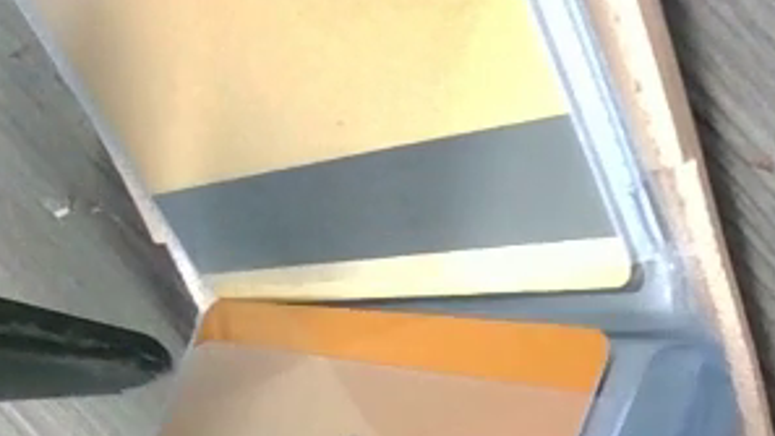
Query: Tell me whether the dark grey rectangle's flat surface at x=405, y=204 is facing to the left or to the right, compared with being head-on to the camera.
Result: to the left
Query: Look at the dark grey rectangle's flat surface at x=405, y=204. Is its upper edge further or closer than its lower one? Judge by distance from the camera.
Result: closer
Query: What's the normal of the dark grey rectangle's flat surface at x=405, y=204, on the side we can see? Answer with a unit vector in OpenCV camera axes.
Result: (-0.66, 0.47, -0.59)
